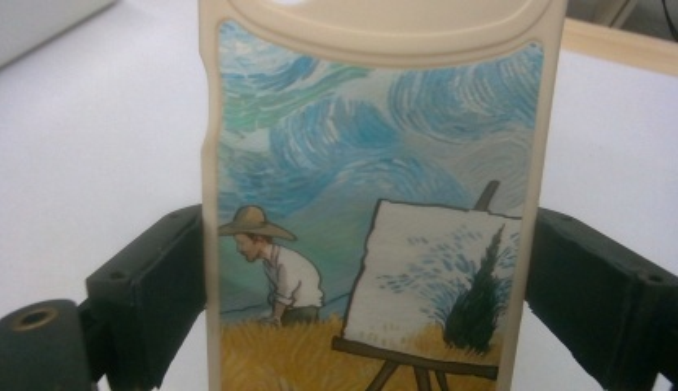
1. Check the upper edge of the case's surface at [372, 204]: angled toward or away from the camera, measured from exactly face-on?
Toward the camera.
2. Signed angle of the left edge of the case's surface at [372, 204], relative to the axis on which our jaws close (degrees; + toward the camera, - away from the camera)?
-1
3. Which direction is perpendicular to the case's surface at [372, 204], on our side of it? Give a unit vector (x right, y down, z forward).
(0.01, 0.21, -0.98)
